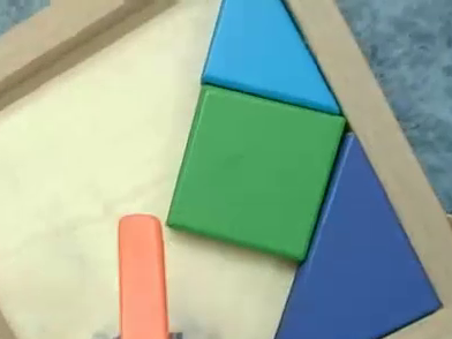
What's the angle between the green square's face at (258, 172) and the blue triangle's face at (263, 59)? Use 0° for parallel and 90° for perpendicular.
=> 2 degrees.
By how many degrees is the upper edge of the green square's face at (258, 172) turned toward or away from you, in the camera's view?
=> Away from me by 6 degrees.
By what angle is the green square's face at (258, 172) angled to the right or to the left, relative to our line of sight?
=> To the right by 9 degrees.
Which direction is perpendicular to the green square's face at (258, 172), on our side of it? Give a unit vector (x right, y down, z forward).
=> [0.10, -0.10, -0.99]
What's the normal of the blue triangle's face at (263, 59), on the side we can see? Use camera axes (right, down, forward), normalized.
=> [0.08, -0.13, -0.99]
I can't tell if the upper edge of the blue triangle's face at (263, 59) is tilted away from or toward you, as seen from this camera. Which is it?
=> Away from me.
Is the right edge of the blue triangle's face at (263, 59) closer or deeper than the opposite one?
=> Deeper.
